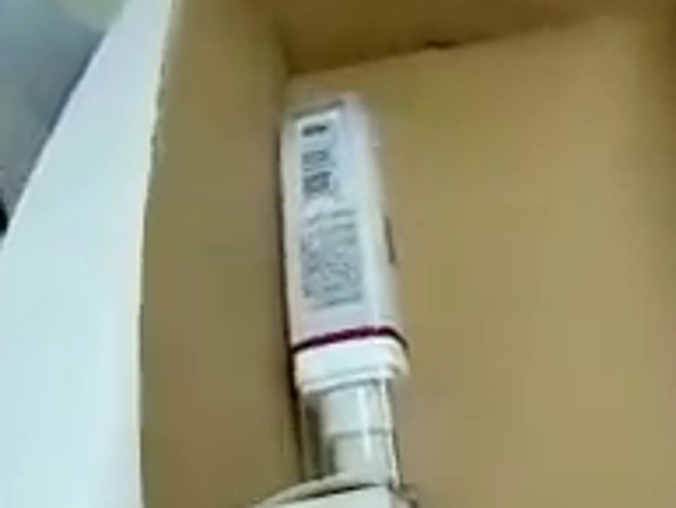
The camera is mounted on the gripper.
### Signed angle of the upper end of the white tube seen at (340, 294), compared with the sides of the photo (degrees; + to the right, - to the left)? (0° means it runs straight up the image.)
-4

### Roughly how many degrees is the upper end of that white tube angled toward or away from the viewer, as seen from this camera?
Away from the viewer by 23°

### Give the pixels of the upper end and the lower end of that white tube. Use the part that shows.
(331, 100) and (358, 489)

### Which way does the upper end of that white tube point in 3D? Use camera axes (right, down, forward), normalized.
(-0.06, -0.91, 0.42)

